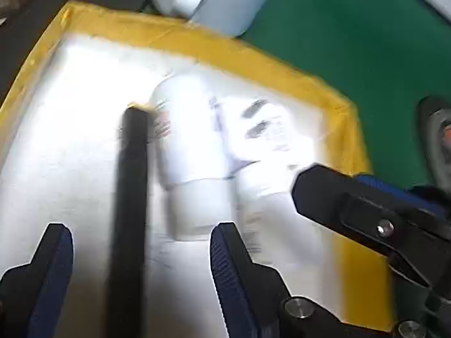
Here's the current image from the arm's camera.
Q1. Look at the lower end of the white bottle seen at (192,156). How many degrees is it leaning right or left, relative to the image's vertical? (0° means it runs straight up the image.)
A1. Right by 12 degrees

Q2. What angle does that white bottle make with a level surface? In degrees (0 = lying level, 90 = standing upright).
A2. 3 degrees

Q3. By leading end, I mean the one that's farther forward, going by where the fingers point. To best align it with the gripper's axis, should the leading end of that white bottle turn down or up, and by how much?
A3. Turn it down by 46 degrees

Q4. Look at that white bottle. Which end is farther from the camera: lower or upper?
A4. Upper

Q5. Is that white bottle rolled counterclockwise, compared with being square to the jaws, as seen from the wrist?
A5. Yes

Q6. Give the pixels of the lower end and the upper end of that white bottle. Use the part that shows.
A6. (208,237) and (174,74)

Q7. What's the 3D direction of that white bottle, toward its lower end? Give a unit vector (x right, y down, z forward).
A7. x=0.22, y=0.91, z=-0.35

